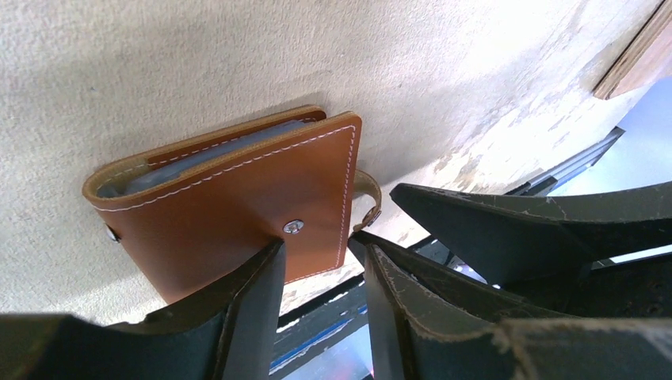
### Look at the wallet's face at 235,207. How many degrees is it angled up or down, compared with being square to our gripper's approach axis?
Down by 3°

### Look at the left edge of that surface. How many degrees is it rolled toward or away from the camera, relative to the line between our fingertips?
Toward by 30°

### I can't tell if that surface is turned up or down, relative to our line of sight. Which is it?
Down

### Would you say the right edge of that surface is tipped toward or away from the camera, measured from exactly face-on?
Away

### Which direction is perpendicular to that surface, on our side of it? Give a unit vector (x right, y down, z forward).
[0.49, 0.67, -0.55]

